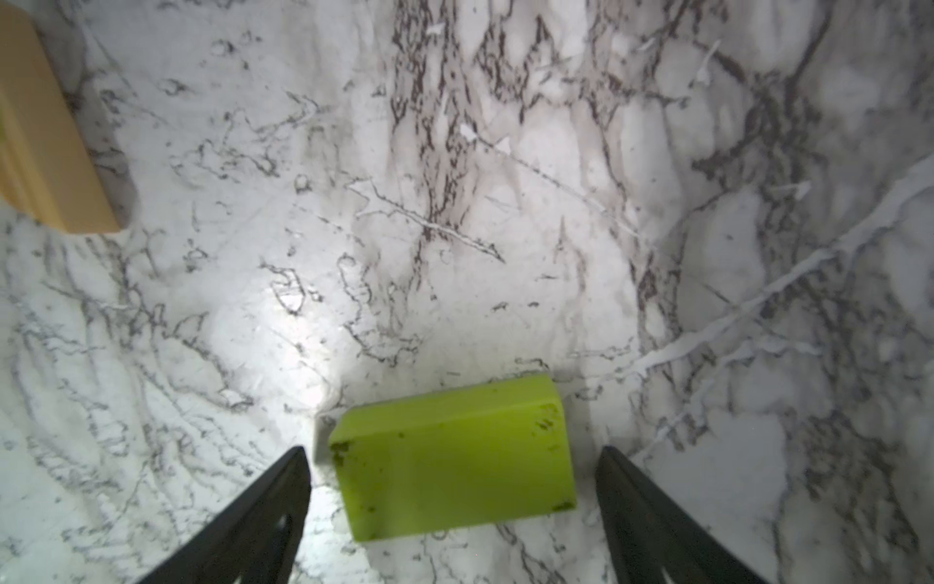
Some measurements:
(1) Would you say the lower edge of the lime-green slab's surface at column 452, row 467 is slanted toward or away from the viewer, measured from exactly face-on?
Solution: Away from the viewer.
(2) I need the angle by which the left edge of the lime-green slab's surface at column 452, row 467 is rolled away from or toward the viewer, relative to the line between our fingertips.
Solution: Away from the viewer by 3°.
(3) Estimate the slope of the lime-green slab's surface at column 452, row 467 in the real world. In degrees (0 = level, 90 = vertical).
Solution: 0°.
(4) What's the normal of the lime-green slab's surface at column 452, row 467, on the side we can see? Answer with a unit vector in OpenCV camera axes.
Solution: [0.00, 0.19, -0.98]
